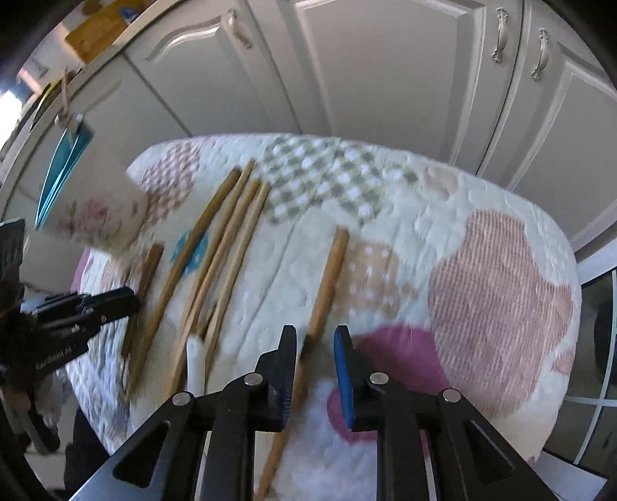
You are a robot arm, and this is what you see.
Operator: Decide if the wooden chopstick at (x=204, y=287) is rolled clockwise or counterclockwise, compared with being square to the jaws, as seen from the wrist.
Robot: clockwise
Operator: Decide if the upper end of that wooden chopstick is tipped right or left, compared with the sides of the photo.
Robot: right
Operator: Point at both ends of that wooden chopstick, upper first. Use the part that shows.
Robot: (x=259, y=180) and (x=165, y=400)
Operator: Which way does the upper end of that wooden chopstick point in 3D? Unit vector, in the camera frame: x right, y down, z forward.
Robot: [0.37, -0.88, 0.29]
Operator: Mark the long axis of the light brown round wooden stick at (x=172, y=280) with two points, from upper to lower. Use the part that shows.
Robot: (x=238, y=169) and (x=129, y=401)
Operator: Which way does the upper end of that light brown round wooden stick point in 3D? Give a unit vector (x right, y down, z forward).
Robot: [0.45, -0.86, 0.23]
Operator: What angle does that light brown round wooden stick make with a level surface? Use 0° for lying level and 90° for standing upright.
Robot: 1°
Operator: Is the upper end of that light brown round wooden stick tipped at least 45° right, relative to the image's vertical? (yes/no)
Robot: no
